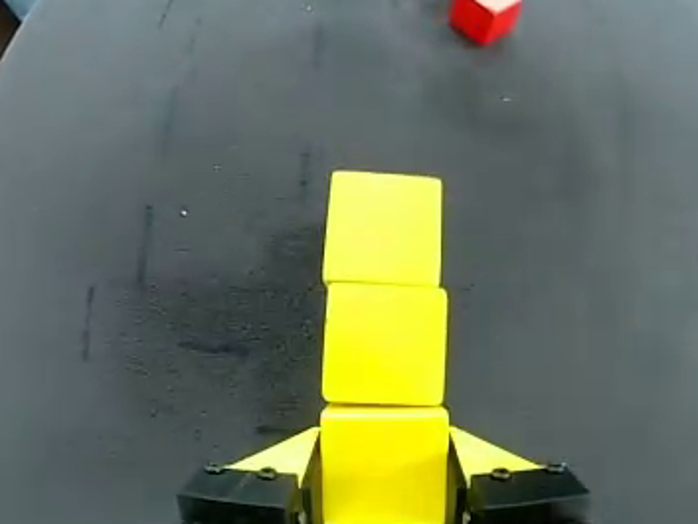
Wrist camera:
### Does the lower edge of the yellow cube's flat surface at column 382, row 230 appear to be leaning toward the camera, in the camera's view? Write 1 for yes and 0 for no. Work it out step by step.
Normal (right, down, forward): x=-0.06, y=-0.23, z=-0.97
Result: 1

